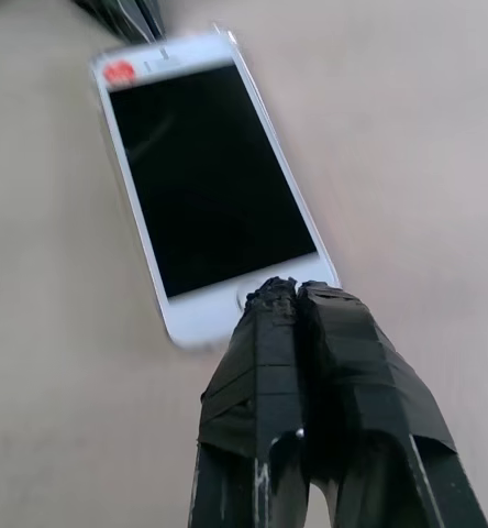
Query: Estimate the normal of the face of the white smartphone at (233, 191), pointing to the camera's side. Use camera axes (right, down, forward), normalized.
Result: (0.03, -0.32, -0.95)
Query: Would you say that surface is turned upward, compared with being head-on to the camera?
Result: Yes.
